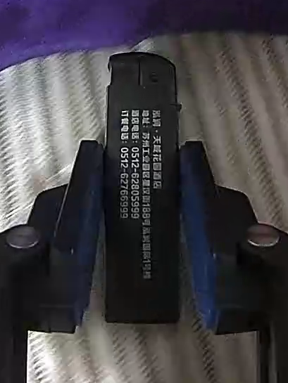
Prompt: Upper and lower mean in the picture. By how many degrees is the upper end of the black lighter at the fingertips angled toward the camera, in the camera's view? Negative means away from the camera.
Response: -6

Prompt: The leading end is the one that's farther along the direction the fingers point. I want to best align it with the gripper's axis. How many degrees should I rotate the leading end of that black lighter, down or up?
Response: Turn it 50 degrees down

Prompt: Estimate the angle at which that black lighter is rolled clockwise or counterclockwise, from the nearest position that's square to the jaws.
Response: 0 degrees

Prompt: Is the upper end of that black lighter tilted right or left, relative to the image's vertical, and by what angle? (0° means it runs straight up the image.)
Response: 0 degrees

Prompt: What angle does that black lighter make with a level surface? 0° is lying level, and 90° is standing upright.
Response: 4 degrees

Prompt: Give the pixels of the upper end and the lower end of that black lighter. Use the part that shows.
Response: (141, 52) and (142, 324)

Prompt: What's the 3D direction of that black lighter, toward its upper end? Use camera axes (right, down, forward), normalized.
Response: [0.00, -1.00, 0.09]

